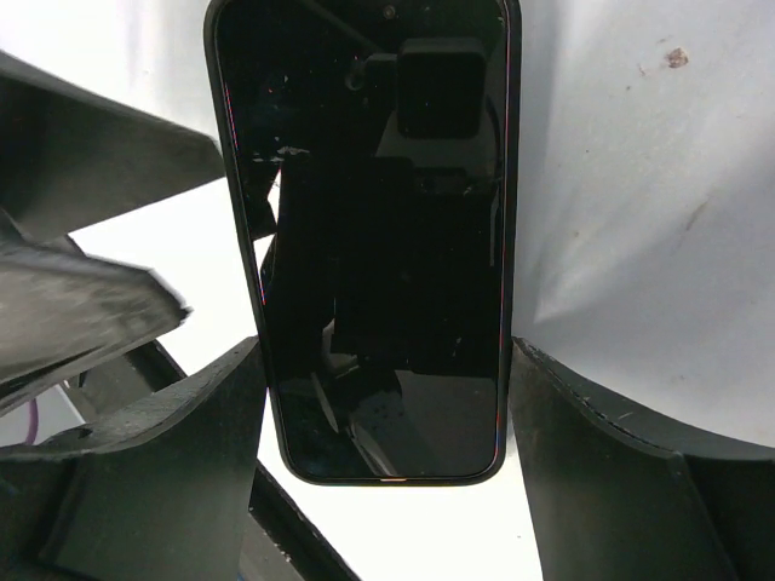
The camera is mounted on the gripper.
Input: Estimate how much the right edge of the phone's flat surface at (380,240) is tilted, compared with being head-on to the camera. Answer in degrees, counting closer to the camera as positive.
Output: 6
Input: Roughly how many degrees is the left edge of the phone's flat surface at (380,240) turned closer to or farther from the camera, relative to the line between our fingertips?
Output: farther by 4°
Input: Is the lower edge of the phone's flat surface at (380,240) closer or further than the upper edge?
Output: further
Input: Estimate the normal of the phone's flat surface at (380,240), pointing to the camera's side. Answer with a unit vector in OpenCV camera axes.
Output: [-0.09, 0.34, -0.94]
